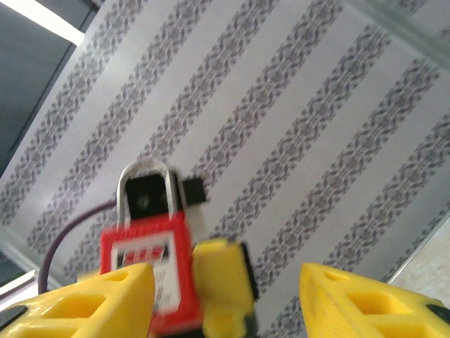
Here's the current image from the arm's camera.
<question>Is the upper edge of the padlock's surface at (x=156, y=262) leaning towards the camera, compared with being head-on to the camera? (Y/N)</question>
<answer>N</answer>
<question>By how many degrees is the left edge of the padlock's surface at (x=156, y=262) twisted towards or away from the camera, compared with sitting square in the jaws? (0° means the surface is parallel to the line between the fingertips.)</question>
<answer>3 degrees away from the camera</answer>
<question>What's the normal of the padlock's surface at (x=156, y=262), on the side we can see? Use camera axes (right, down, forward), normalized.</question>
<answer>[-0.05, -0.54, -0.84]</answer>
